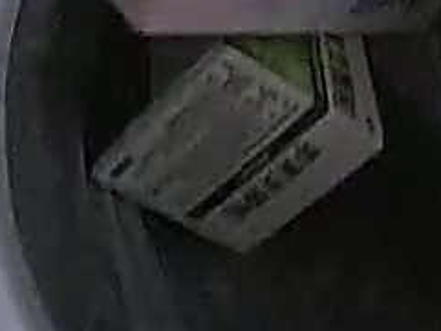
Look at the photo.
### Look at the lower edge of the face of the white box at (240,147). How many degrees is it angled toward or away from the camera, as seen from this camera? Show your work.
Normal (right, down, forward): [0.09, 0.67, -0.74]
Result: 41° away.

